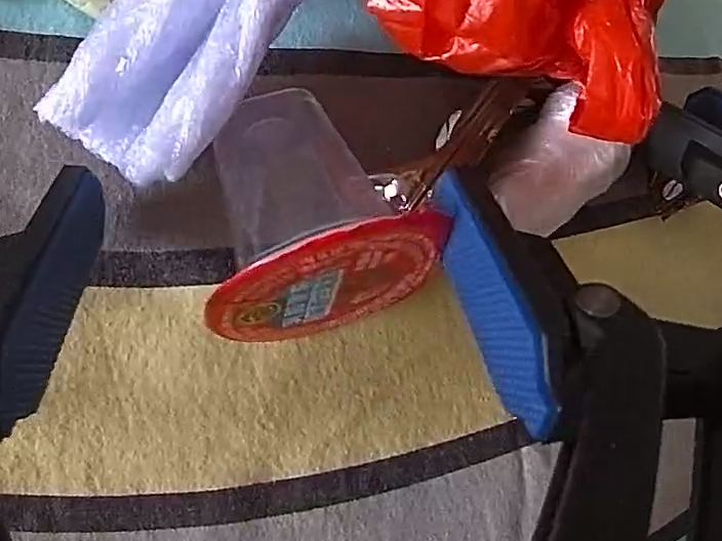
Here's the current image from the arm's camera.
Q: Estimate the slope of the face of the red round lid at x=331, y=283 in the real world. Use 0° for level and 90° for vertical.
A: 71 degrees
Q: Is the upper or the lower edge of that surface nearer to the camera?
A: upper
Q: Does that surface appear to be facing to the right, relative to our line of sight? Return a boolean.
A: true
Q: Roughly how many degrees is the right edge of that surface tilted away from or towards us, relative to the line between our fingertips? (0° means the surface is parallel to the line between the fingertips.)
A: away by 13 degrees
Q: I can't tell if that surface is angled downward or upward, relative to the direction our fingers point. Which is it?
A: down
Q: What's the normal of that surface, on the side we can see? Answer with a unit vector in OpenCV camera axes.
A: x=0.32, y=0.84, z=-0.44
